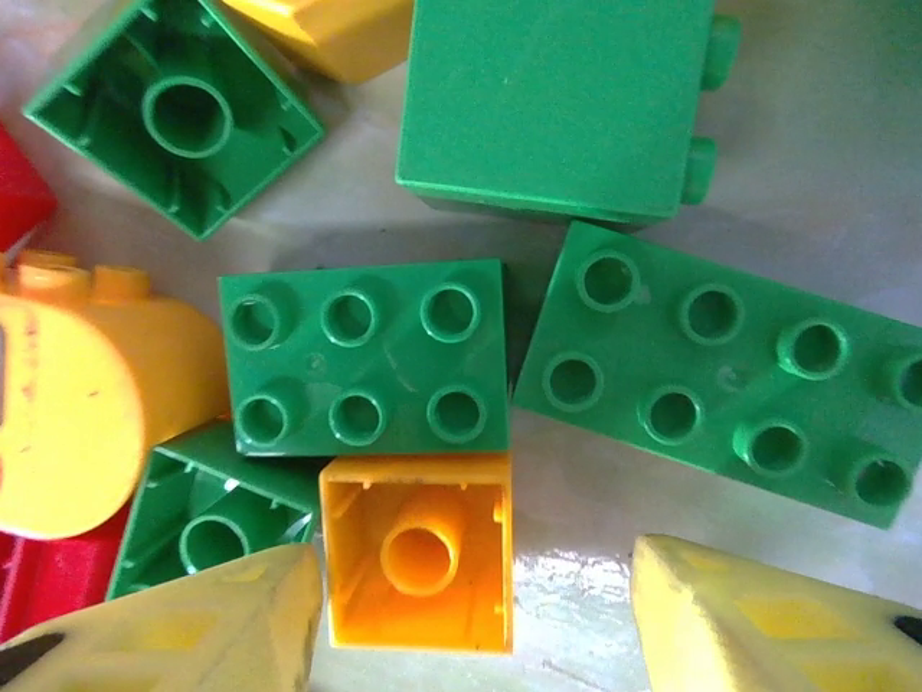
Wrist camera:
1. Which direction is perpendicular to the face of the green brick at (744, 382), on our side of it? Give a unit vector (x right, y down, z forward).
[-0.11, 0.12, -0.99]
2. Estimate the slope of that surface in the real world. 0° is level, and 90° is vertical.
1 degree
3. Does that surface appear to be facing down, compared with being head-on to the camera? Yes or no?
yes
